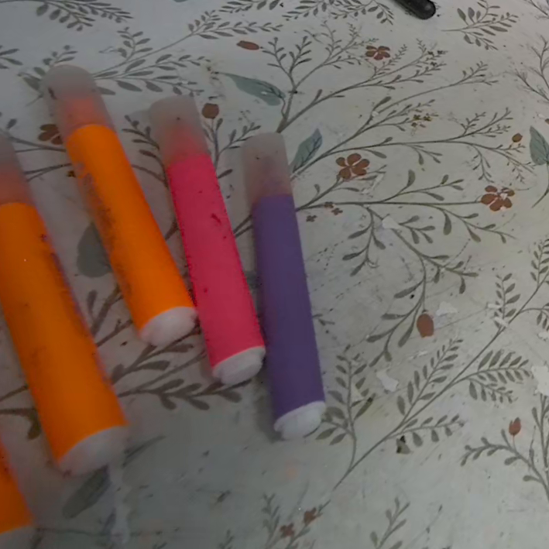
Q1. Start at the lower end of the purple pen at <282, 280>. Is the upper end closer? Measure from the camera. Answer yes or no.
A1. no

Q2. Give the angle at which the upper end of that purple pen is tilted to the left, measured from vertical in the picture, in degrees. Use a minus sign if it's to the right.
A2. 7

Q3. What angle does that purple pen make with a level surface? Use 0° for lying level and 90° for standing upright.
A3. 1 degree

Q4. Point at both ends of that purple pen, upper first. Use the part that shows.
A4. <263, 133> and <302, 436>

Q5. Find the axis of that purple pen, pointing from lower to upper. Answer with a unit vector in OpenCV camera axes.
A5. x=-0.16, y=-0.84, z=0.52

